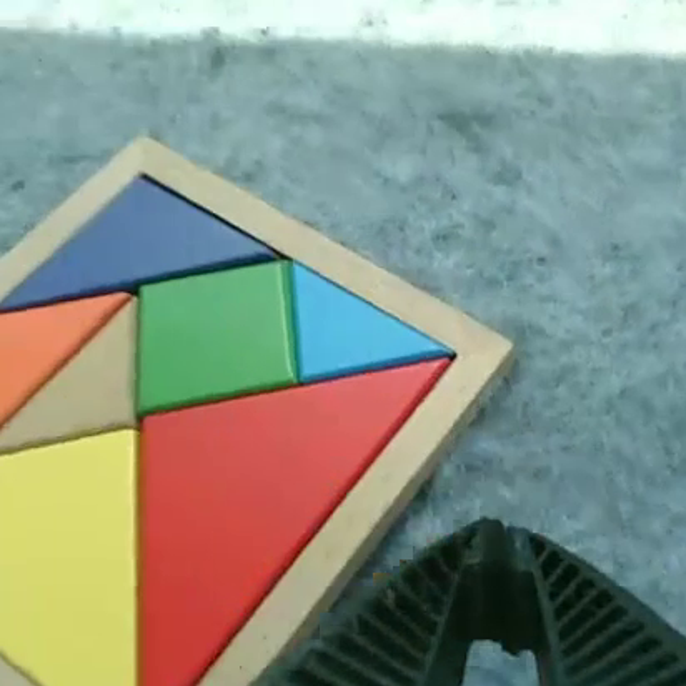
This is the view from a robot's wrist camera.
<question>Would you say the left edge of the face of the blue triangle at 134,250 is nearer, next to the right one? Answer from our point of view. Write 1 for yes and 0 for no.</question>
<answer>0</answer>
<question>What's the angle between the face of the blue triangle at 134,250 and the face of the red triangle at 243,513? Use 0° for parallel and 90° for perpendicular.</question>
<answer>4 degrees</answer>
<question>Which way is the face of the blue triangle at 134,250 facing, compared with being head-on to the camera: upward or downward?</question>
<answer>up</answer>
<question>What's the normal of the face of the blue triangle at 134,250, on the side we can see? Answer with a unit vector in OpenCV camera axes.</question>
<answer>[-0.26, -0.50, -0.83]</answer>
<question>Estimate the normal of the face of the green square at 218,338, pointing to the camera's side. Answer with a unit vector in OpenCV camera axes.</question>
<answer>[-0.28, -0.51, -0.81]</answer>
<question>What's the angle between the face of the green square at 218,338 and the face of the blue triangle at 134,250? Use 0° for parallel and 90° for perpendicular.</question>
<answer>2 degrees</answer>
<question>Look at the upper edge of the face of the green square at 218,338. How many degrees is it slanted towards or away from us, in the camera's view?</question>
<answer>34 degrees away</answer>
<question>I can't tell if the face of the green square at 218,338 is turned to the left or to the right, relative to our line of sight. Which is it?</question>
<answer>left</answer>
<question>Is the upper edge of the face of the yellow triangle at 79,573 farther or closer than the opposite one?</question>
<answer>farther</answer>
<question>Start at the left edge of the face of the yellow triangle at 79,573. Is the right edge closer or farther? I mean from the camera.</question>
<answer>closer</answer>
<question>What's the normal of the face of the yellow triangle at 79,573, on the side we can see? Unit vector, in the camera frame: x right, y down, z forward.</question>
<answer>[-0.28, -0.50, -0.82]</answer>
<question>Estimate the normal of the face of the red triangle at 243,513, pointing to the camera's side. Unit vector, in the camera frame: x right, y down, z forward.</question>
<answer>[-0.20, -0.46, -0.86]</answer>
